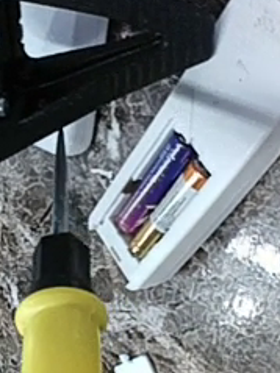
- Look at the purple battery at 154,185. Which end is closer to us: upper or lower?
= Upper.
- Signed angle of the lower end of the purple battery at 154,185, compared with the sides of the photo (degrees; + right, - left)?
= -36
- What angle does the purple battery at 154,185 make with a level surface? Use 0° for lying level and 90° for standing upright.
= 1 degree.
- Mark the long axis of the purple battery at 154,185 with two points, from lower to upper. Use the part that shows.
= 121,231 and 187,139
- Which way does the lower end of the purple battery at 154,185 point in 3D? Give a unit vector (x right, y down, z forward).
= [-0.47, 0.67, 0.58]
